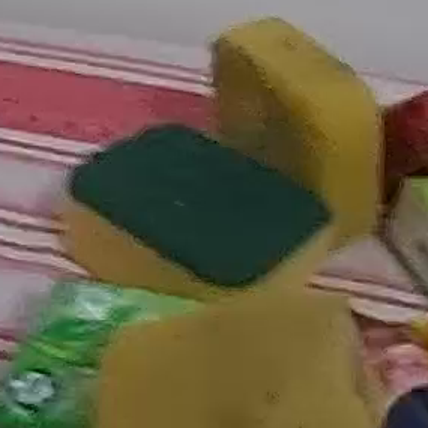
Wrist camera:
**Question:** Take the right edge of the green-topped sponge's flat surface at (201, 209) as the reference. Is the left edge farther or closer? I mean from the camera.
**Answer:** closer

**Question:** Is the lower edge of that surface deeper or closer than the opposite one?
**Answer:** closer

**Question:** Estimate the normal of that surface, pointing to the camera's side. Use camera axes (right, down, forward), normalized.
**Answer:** [0.13, -0.76, -0.63]

